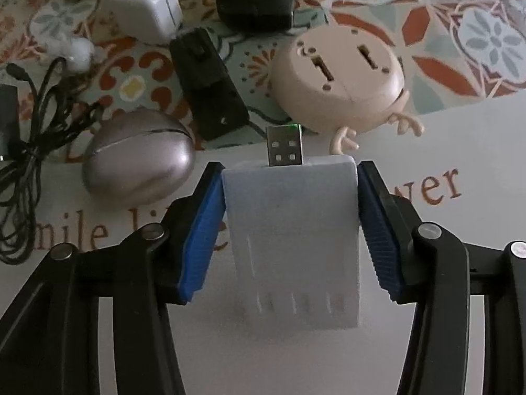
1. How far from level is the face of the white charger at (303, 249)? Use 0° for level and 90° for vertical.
25 degrees
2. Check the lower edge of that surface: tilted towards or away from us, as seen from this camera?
away
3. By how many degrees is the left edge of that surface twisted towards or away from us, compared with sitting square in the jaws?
away by 5 degrees
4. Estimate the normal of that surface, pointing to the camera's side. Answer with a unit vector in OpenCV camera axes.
x=-0.16, y=0.16, z=-0.97
